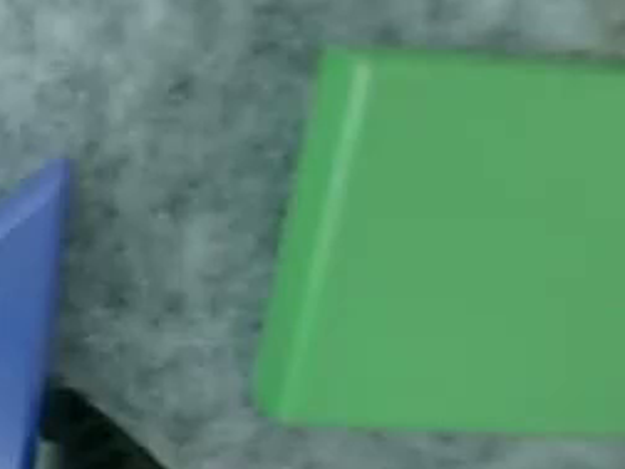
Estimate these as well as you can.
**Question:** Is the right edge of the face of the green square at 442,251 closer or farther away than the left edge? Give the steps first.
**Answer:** Normal (right, down, forward): x=0.34, y=0.29, z=-0.90
Result: Farther away

